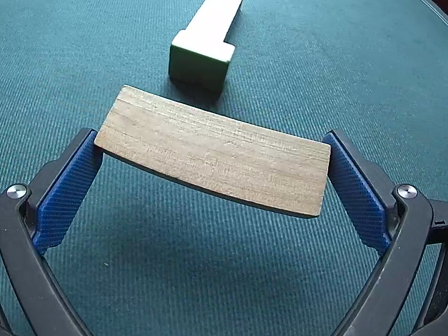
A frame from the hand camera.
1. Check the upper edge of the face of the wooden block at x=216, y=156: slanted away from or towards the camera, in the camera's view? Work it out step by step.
Normal (right, down, forward): [0.04, -0.30, -0.95]
Result: Away.
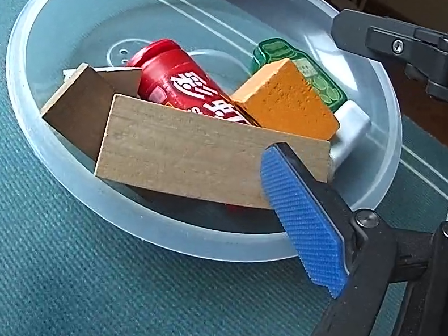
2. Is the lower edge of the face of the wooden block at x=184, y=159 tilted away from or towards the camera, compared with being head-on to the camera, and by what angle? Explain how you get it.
Normal (right, down, forward): [0.33, -0.05, -0.94]
Result: Towards by 4°.
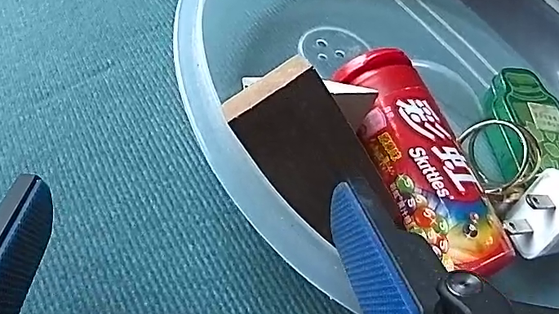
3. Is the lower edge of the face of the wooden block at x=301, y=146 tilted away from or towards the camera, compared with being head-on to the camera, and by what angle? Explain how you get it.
Normal (right, down, forward): [0.26, 0.33, -0.91]
Result: Away by 19°.
